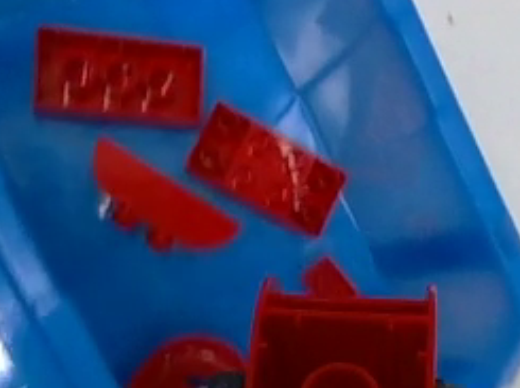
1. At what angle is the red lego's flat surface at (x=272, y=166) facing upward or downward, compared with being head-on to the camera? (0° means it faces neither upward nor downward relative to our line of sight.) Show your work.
Normal (right, down, forward): (0.18, 0.04, -0.98)
Result: down by 1°
